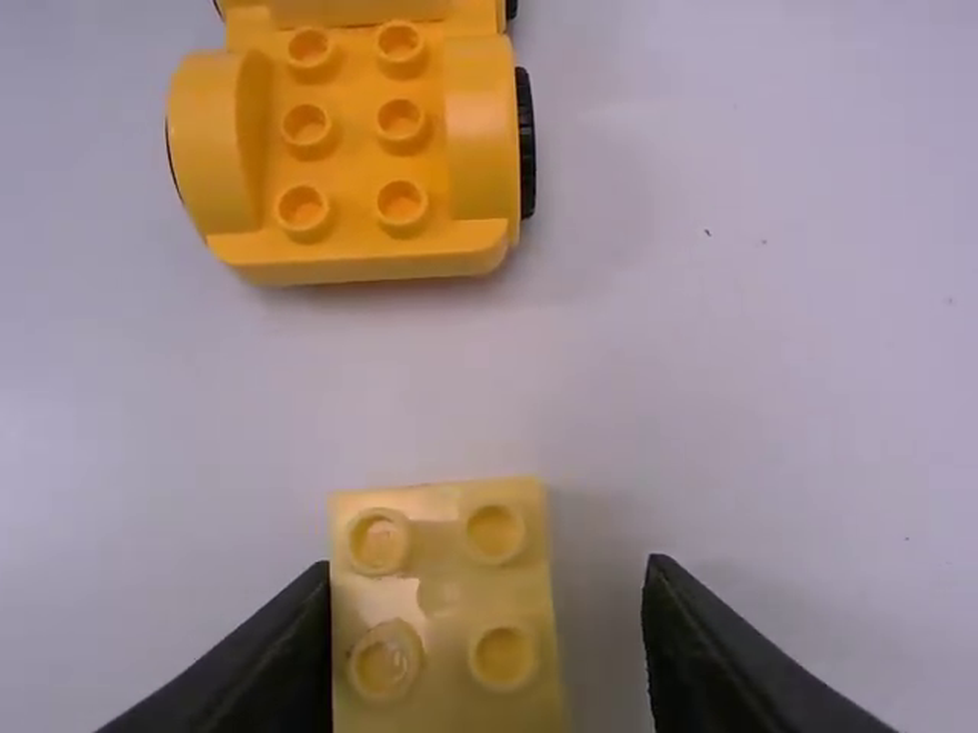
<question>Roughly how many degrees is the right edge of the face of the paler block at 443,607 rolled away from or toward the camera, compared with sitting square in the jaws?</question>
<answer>away from the camera by 3°</answer>
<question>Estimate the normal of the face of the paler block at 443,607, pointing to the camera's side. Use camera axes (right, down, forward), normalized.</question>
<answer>[0.03, -0.30, -0.95]</answer>
